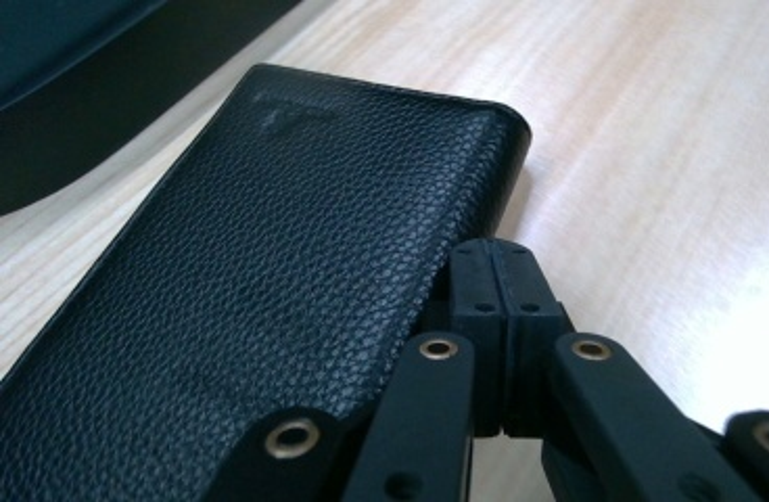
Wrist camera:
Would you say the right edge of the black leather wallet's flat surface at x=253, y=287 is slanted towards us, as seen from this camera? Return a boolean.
true
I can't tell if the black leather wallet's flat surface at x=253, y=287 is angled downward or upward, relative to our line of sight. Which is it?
upward
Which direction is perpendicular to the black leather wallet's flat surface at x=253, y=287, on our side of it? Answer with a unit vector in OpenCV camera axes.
[-0.25, -0.44, -0.86]
